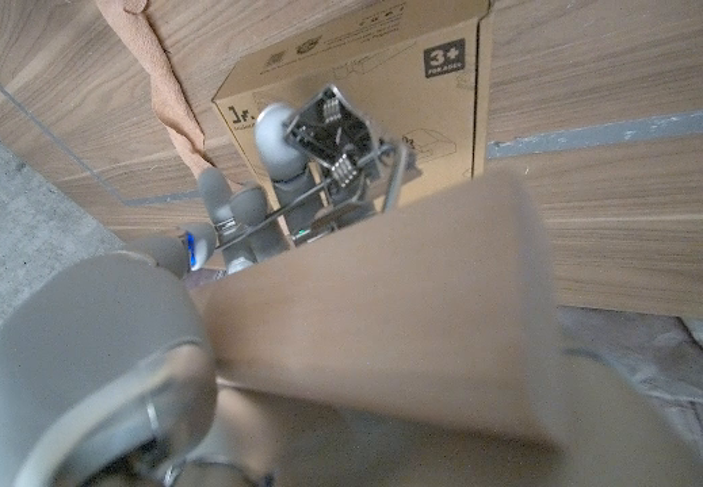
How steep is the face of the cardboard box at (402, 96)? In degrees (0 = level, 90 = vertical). 2°
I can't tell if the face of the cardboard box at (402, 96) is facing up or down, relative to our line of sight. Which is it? Down
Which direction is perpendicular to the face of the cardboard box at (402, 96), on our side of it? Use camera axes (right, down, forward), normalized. (-0.22, 0.79, -0.57)
